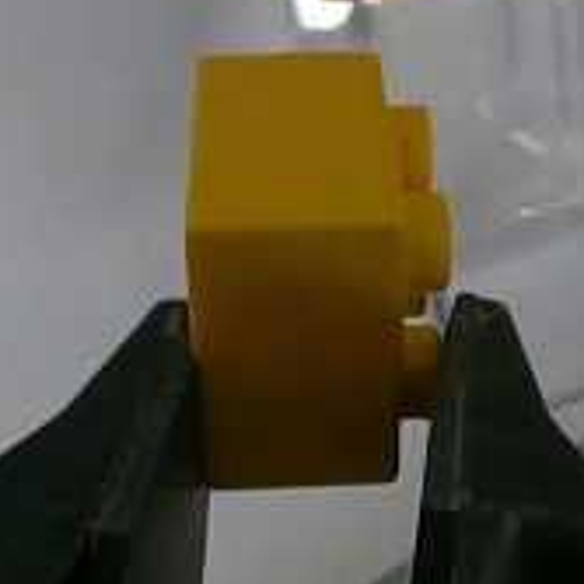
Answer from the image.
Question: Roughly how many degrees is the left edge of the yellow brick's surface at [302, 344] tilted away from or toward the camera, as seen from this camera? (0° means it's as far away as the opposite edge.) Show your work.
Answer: Normal (right, down, forward): [0.00, 0.55, -0.83]
Result: 0°.

